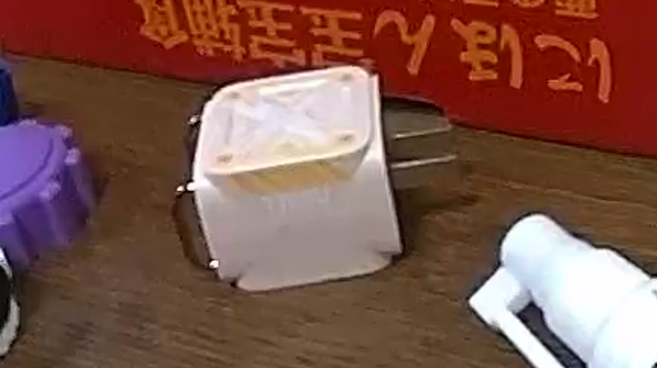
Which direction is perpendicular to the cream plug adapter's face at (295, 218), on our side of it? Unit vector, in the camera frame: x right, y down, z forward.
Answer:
x=-0.01, y=0.53, z=-0.85
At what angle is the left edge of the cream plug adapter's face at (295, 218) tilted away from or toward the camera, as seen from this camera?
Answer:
2° away from the camera
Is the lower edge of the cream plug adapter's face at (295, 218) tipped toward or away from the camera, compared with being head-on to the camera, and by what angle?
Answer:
34° away from the camera
